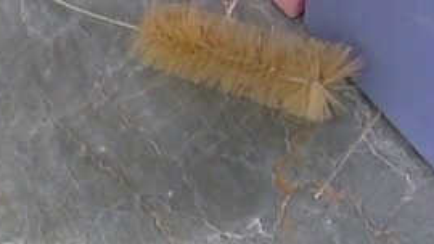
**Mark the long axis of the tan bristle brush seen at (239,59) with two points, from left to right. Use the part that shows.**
(137,32) and (348,88)

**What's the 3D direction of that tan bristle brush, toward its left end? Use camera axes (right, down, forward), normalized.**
x=-0.88, y=-0.34, z=0.35

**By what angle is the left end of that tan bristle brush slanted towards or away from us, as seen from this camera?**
21° away from us

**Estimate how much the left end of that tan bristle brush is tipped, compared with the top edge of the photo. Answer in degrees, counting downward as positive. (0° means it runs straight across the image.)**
-15

